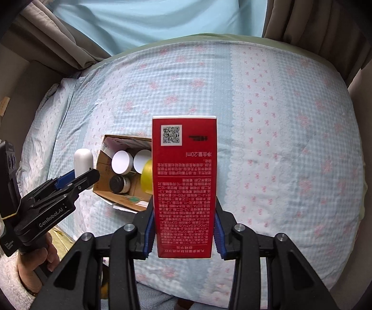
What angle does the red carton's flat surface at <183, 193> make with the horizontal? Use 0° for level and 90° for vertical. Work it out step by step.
Normal (right, down, forward): (-0.03, 0.02, -1.00)
Up: (-0.25, -0.20, -0.95)
Result: 19°

